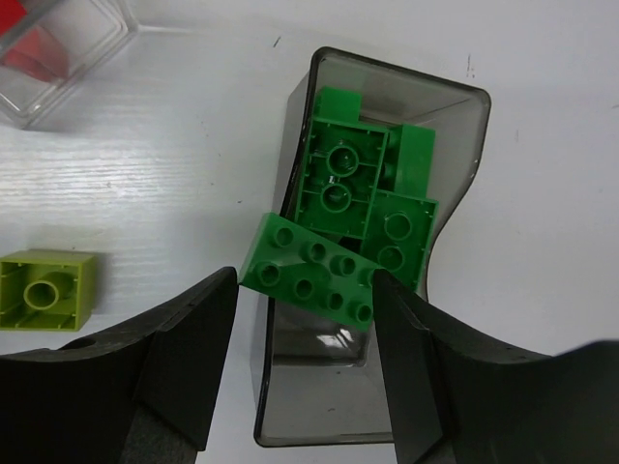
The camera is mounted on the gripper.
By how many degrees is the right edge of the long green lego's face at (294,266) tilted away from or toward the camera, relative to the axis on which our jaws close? 15° away.
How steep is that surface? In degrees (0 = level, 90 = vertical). 2°.
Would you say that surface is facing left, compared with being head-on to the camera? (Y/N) N
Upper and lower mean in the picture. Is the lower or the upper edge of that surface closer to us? Upper.
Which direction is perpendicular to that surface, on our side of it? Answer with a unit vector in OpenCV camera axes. [0.23, 0.10, -0.97]
